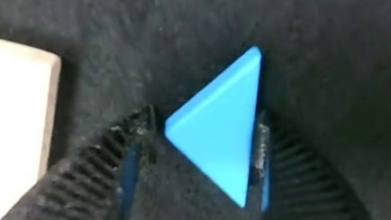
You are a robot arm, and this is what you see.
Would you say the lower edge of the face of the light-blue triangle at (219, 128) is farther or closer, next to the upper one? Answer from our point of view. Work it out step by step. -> Normal (right, down, forward): (-0.04, 0.40, -0.91)
Result: Farther.
